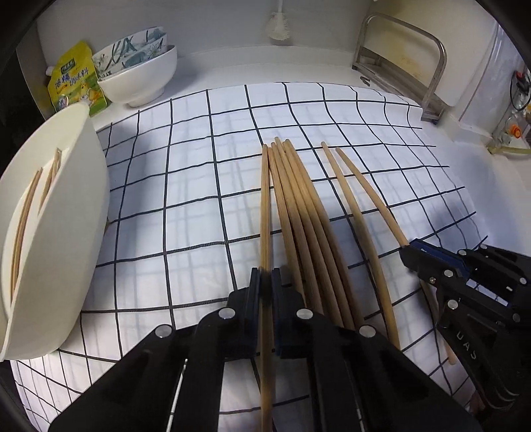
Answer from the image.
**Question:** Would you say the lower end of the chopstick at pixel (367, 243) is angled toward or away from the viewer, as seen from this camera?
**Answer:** toward

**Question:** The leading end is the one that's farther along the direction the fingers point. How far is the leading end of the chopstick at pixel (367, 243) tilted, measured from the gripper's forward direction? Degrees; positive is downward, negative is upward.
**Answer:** -47

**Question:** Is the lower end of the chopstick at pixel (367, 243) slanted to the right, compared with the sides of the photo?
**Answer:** yes

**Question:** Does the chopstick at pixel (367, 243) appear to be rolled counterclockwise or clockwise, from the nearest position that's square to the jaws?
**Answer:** CCW

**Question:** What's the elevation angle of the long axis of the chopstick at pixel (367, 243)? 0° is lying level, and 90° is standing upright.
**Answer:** 0°

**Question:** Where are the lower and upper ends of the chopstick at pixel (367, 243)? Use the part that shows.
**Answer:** (395, 350) and (322, 141)

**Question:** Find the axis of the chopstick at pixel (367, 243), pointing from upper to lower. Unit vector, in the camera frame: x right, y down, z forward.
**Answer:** (0.17, 0.86, -0.49)

